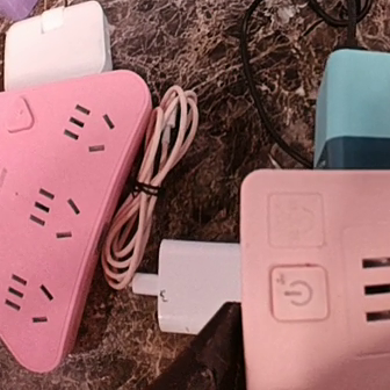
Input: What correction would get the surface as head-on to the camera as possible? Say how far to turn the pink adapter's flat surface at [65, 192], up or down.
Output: Turn it down by 5°
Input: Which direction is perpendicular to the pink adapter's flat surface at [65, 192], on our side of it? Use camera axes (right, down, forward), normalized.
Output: x=0.06, y=-0.09, z=-0.99
